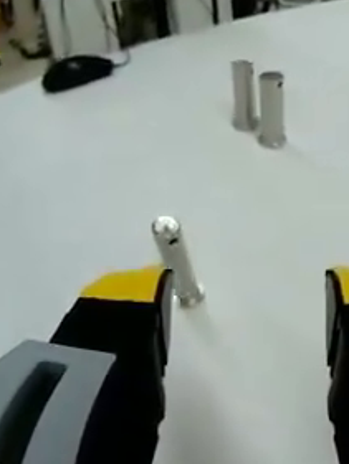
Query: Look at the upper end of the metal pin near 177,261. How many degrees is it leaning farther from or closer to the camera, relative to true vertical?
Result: 1° closer to the camera
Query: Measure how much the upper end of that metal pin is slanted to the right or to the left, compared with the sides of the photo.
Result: 21° to the left
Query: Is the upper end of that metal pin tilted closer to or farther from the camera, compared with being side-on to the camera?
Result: closer to the camera
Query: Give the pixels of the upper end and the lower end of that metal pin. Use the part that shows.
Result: 161,216 and 195,305
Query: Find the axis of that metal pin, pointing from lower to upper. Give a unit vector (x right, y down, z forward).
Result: x=-0.21, y=-0.65, z=-0.74
